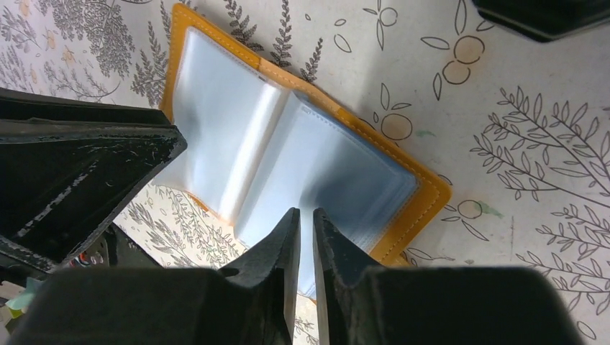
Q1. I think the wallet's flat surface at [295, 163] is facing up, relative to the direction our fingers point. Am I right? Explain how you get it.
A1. Normal (right, down, forward): [-0.50, 0.31, -0.81]
Fingers: [0.01, -0.76, 0.65]
Result: Yep

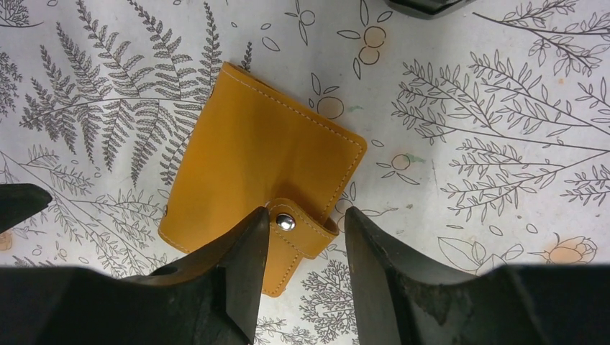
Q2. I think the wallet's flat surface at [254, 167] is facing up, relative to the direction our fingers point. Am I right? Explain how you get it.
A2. Normal (right, down, forward): [-0.23, 0.23, -0.95]
Fingers: [0.01, -0.76, 0.65]
Result: Yep

